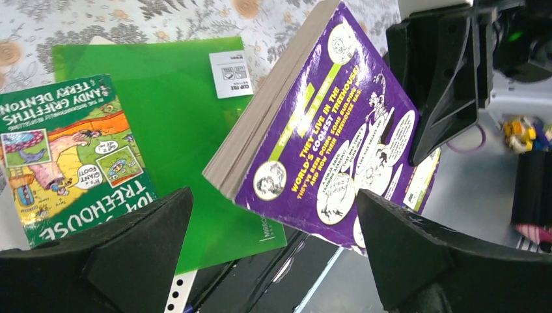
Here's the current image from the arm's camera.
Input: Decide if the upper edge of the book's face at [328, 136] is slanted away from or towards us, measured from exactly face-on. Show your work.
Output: Normal (right, down, forward): [0.56, 0.20, -0.80]
Result: towards
